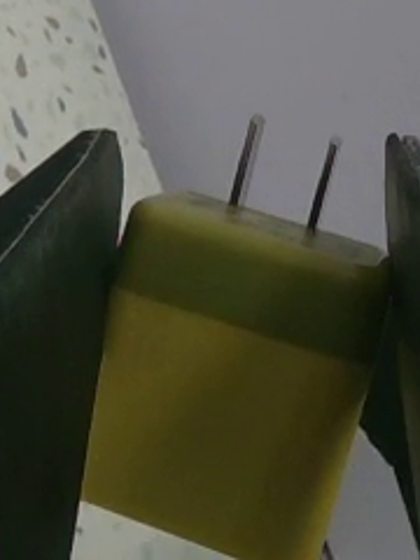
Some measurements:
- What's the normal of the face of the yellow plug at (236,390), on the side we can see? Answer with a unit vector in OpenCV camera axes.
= [-0.17, 0.24, -0.96]
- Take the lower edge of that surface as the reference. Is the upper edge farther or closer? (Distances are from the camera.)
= closer
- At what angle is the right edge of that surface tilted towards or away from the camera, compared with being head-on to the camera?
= towards by 9°
